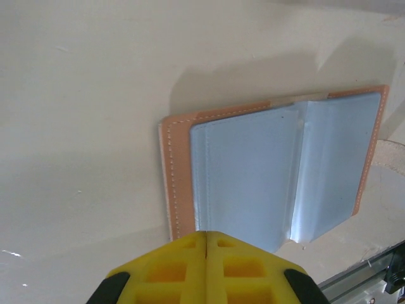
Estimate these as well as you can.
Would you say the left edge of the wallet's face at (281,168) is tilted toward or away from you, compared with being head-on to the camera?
toward
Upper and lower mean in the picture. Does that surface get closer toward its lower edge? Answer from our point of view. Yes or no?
no
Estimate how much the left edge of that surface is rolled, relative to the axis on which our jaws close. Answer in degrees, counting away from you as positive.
-27
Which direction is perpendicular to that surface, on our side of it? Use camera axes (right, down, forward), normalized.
[0.44, 0.32, -0.84]
